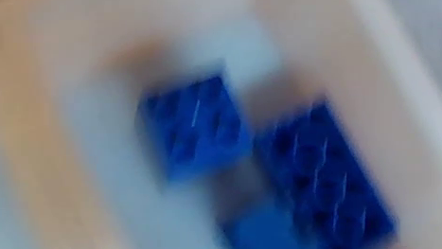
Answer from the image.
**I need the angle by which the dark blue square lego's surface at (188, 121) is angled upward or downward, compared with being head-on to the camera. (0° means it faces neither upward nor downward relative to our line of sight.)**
Up by 10 degrees.

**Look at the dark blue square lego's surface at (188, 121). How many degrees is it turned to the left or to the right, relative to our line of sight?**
Right by 8 degrees.

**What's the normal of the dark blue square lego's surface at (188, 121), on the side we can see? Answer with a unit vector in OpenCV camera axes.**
x=0.18, y=-0.18, z=-0.97

